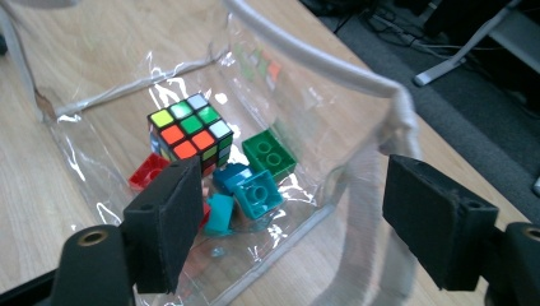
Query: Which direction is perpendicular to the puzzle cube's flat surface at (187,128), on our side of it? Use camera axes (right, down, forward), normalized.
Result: [0.26, -0.47, -0.84]
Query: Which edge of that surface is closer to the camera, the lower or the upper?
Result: lower
